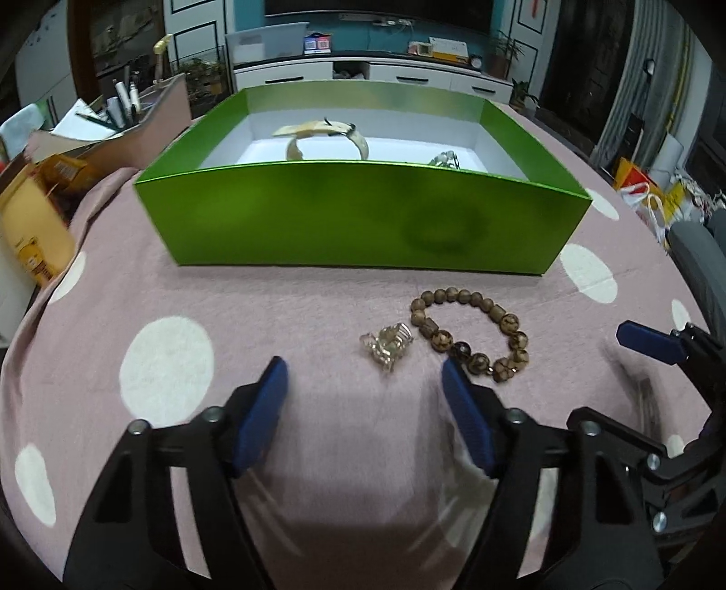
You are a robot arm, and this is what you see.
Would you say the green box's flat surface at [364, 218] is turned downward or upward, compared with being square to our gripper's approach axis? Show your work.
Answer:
Normal (right, down, forward): [0.00, 0.83, -0.56]
Fingers: [-0.01, -0.29, 0.96]
Result: downward
